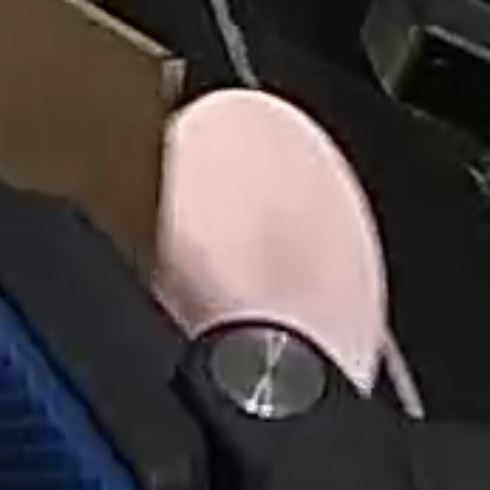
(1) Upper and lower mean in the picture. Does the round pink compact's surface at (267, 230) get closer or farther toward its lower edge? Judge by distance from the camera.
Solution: closer
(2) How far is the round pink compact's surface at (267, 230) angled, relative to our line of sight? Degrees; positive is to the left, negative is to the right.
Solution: -51
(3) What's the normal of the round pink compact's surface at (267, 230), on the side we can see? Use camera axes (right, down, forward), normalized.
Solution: [0.74, -0.30, -0.61]
